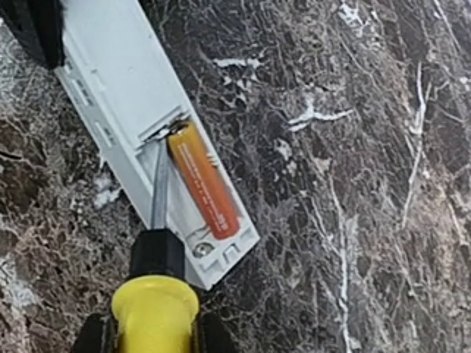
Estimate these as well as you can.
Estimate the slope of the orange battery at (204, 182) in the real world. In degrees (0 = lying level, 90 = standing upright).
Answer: 18°
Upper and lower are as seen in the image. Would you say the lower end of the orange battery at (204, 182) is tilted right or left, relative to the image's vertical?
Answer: Right
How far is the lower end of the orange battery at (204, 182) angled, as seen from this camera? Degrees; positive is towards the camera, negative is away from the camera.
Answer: -24
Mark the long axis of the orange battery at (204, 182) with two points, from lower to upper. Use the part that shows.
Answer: (230, 236) and (177, 127)
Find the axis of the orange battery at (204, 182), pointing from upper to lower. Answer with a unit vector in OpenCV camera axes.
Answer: x=0.39, y=0.82, z=0.42
